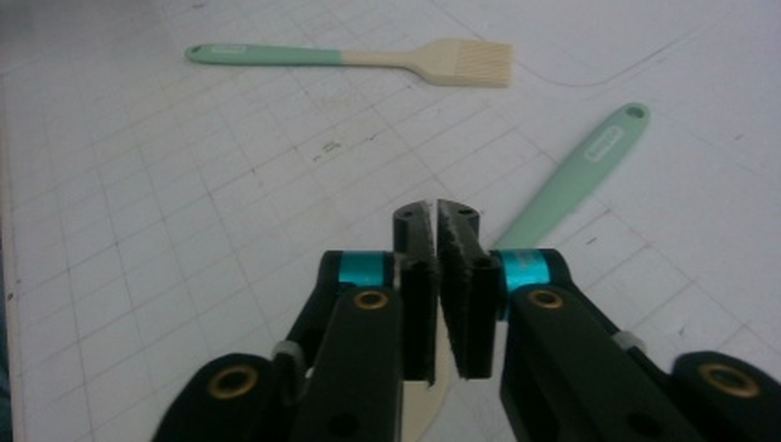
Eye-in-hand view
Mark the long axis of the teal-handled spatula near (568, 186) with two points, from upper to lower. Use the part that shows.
(644, 107) and (503, 254)
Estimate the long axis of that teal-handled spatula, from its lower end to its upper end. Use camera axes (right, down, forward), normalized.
x=0.72, y=-0.65, z=0.26
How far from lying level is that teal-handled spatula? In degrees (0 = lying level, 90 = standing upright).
1°.
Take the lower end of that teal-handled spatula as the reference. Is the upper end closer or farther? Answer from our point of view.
Farther.
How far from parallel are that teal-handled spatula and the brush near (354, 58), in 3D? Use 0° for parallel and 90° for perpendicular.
56°.
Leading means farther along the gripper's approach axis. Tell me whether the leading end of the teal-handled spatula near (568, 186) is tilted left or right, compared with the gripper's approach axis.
Right.
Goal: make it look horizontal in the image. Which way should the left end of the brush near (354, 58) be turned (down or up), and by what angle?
Turn it 1° down.
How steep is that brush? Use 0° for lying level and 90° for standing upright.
0°.
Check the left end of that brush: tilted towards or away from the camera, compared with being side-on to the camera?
Away.
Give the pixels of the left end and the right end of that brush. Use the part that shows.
(186, 54) and (511, 63)
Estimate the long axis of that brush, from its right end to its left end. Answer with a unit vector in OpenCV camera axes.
x=-0.97, y=-0.12, z=0.22
